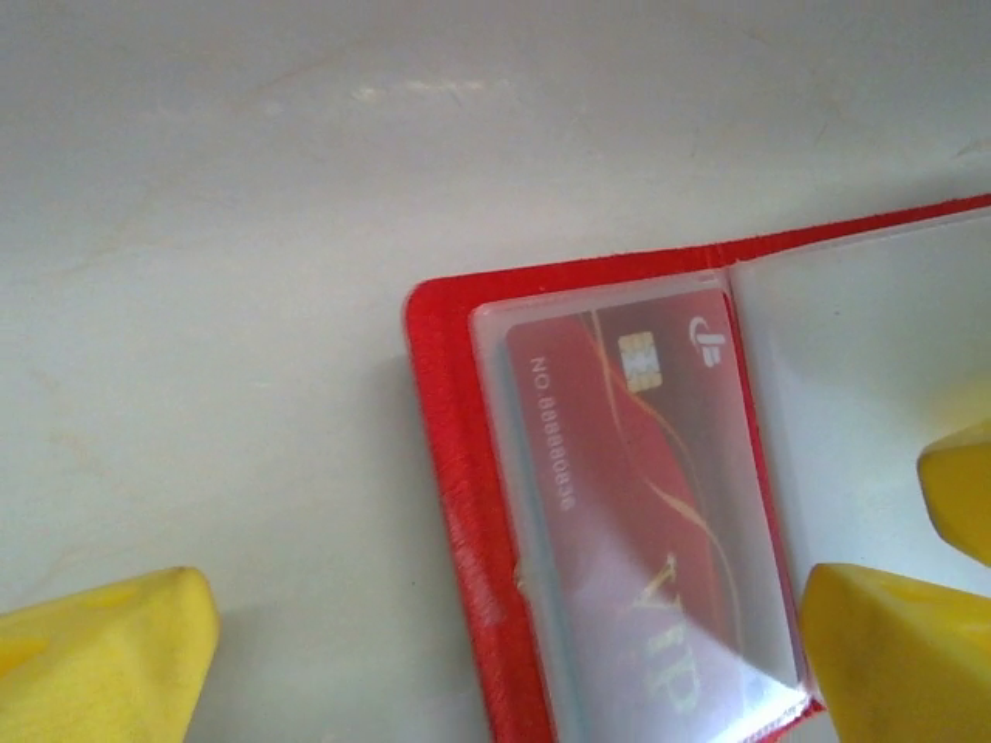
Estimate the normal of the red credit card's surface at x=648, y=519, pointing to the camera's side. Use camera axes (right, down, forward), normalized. (0.40, -0.08, -0.91)
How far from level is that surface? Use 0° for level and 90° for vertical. 11°
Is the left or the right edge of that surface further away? the right edge
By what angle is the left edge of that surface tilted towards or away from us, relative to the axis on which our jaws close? towards us by 25°
